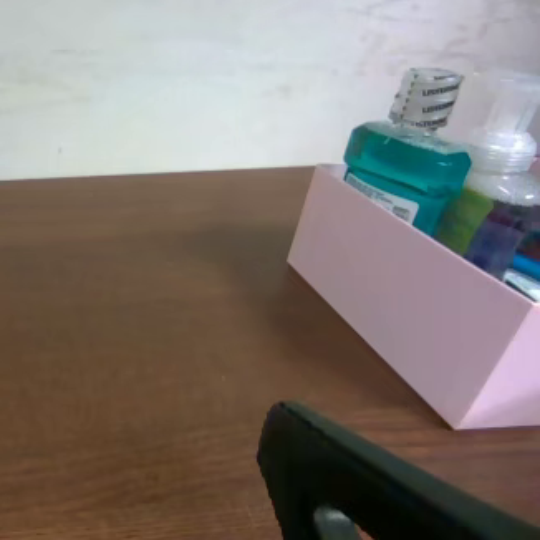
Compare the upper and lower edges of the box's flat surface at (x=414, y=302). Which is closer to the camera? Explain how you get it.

Normal (right, down, forward): (-0.88, 0.09, -0.47)
Result: The upper edge

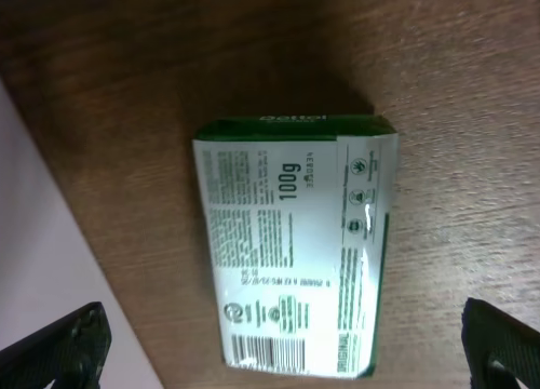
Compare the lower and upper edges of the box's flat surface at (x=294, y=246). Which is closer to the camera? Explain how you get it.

Normal (right, down, forward): (-0.13, 0.38, -0.92)
Result: The upper edge

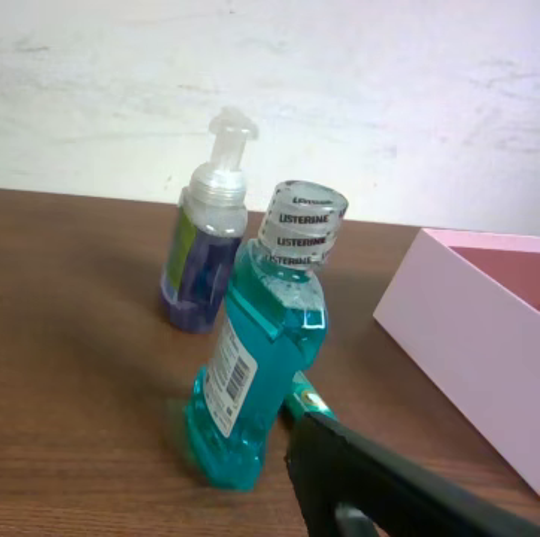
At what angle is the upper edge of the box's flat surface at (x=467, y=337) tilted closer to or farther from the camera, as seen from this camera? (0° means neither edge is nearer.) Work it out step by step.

Normal (right, down, forward): (-0.92, -0.07, -0.39)
Result: 2° farther from the camera

